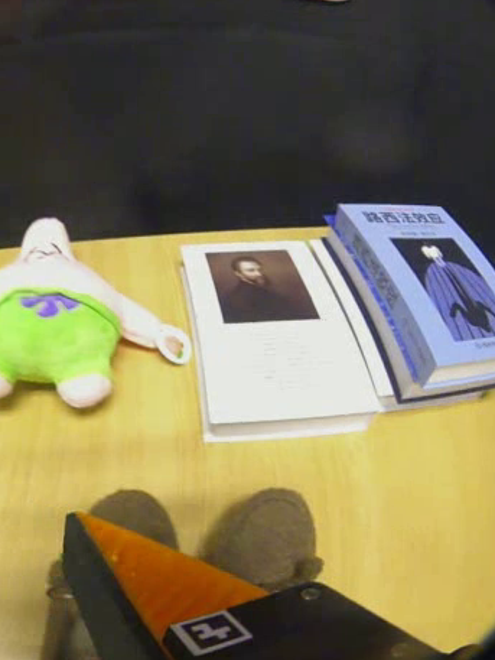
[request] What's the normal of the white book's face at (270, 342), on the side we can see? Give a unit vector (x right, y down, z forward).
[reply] [0.12, -0.69, -0.71]
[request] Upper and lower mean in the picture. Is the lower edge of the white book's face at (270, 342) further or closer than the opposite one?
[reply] closer
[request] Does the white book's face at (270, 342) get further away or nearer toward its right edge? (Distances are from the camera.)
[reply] further away
